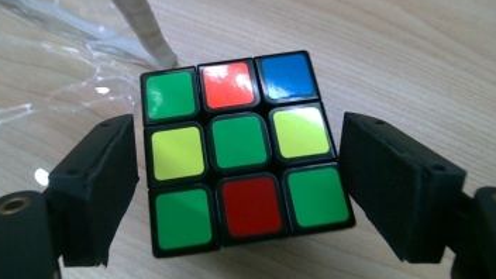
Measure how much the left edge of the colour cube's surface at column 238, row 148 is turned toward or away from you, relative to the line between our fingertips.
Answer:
away by 2°
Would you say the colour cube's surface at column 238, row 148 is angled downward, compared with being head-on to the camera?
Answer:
no
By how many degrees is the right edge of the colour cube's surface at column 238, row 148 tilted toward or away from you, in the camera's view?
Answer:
away by 4°
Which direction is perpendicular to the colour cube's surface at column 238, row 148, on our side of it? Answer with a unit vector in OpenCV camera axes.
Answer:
[0.09, -0.25, -0.96]
